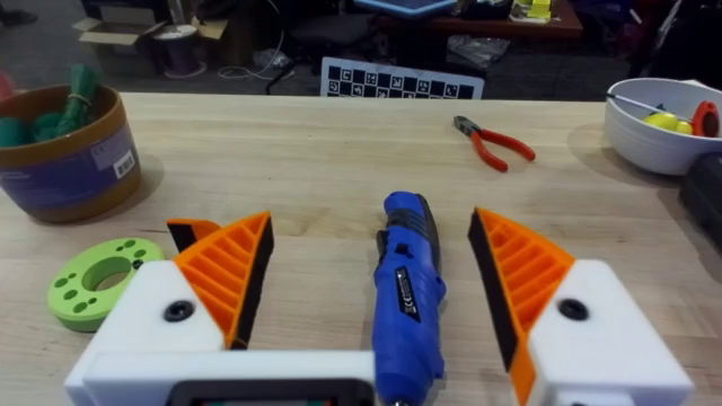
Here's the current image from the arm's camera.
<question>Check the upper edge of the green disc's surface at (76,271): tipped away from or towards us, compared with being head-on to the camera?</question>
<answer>Away from us.</answer>
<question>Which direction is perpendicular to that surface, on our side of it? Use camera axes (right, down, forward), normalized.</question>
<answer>(-0.02, -0.77, -0.64)</answer>
